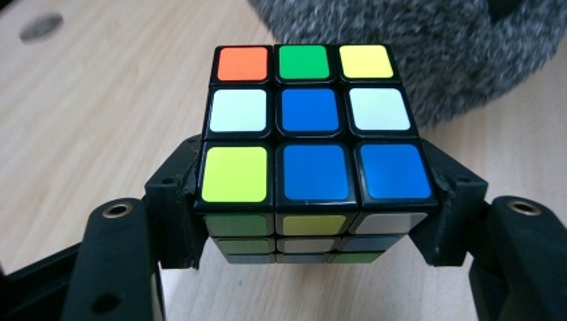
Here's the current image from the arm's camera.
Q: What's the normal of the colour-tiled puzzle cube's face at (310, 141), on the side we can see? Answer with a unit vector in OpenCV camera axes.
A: [0.01, -0.42, -0.91]
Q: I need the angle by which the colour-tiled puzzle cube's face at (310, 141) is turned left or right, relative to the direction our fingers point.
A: 0°.
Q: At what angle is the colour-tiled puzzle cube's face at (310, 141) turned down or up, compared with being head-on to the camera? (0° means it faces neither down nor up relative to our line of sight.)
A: Up by 29°.
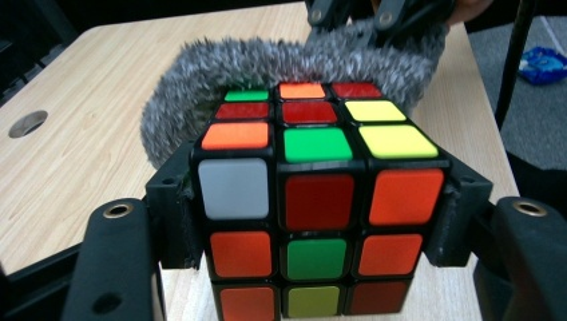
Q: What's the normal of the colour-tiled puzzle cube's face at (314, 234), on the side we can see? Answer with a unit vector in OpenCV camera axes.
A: [0.02, 0.47, -0.88]
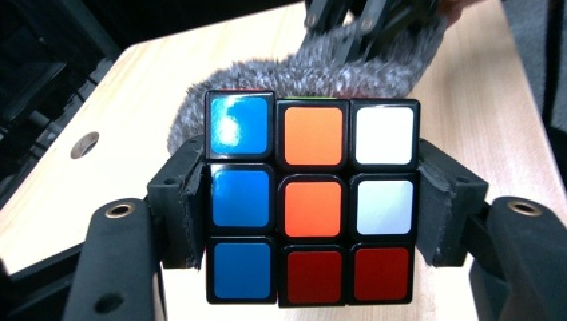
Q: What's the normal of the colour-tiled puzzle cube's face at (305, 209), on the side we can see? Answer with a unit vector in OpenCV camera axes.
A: [0.01, 0.03, -1.00]
